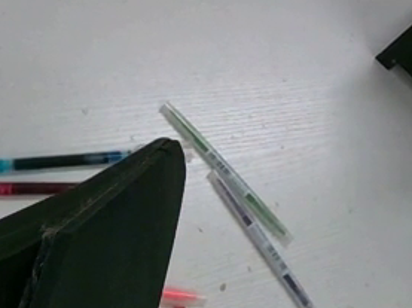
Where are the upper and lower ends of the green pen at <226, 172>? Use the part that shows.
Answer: <163, 103> and <289, 241>
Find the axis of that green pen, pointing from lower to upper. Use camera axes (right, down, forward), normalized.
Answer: (-0.67, -0.74, 0.07)
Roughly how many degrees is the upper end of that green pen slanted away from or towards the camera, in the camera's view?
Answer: 2° away from the camera
